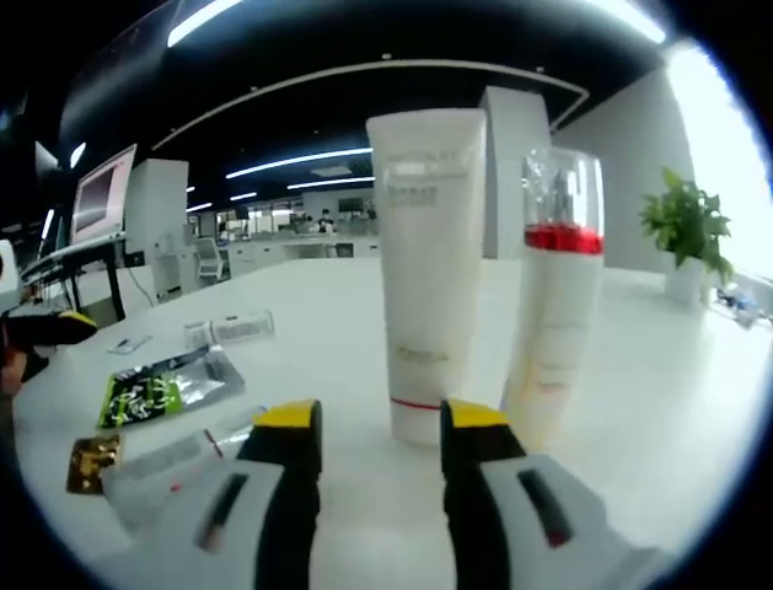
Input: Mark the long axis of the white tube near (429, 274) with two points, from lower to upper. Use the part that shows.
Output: (415, 442) and (428, 107)
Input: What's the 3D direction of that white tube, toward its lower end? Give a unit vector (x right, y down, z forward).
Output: [-0.01, 0.97, 0.22]
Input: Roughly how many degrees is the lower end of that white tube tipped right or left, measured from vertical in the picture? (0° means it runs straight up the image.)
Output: Left by 2 degrees.
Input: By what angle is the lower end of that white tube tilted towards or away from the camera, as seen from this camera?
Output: Away by 13 degrees.
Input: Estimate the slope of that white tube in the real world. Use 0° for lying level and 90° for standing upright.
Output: 87 degrees.
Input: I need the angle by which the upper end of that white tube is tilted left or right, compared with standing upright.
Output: Right by 2 degrees.
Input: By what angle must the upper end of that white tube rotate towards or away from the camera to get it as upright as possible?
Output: Turn it towards the camera by 2 degrees.
